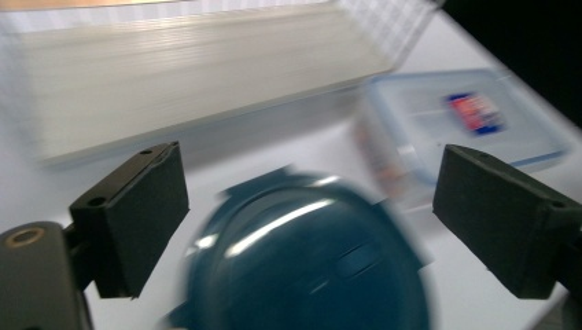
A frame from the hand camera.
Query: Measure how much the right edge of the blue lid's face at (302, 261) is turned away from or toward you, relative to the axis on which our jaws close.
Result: 12° away
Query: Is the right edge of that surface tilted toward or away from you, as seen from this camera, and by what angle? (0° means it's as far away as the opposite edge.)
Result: 14° away
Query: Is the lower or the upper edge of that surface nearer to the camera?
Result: Lower
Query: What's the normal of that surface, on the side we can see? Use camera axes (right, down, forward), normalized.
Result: [0.21, -0.53, -0.82]
